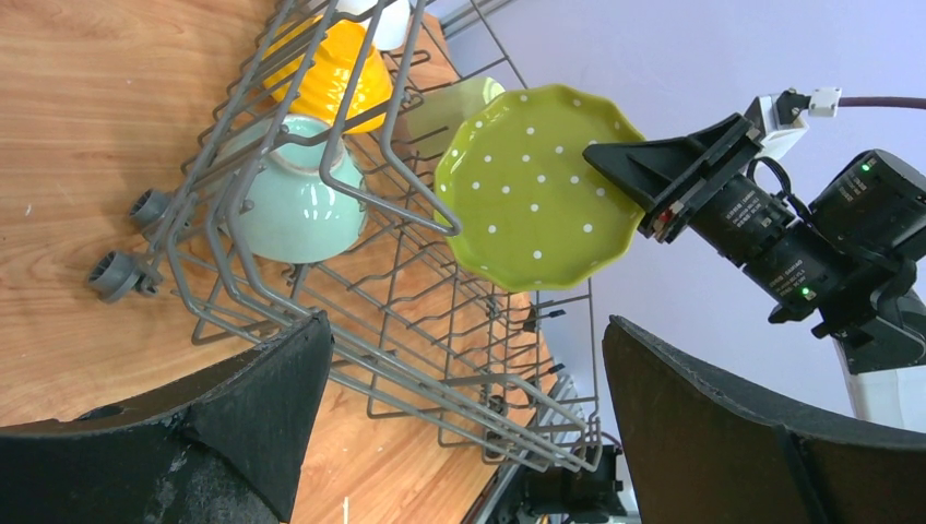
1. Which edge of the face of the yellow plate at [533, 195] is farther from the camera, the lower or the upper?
Upper.
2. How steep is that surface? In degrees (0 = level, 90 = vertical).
67°.
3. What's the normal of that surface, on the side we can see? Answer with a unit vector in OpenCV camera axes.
[-0.15, -0.19, -0.97]
